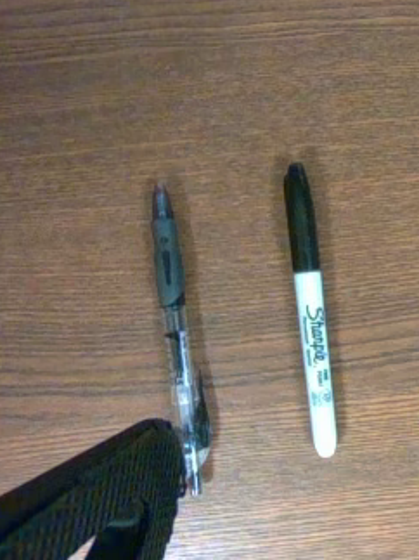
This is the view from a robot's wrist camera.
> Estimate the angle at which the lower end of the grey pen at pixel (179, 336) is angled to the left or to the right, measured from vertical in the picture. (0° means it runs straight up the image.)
9 degrees to the right
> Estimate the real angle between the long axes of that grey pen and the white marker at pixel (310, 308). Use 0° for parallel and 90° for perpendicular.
2 degrees
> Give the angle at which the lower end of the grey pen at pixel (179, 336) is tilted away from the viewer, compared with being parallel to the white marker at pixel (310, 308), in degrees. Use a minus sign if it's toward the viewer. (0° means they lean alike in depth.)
-1
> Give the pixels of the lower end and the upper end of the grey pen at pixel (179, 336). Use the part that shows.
(203, 493) and (156, 184)
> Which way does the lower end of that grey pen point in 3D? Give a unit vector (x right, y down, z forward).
x=0.14, y=0.99, z=-0.02
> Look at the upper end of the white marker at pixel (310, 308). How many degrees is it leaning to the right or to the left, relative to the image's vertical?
6 degrees to the left
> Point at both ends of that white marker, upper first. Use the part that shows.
(295, 163) and (327, 457)
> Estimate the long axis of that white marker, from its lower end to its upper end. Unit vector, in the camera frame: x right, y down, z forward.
x=-0.11, y=-0.99, z=0.01
